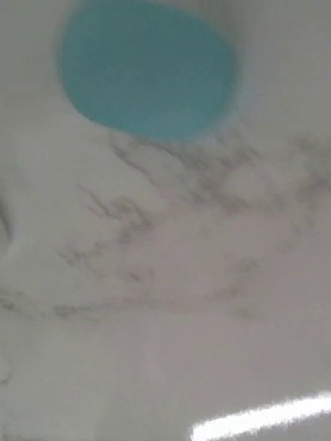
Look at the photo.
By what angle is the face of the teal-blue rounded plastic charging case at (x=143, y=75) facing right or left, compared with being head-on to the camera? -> 24° left
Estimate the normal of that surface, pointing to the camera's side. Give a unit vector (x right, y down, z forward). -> (-0.37, 0.22, -0.90)
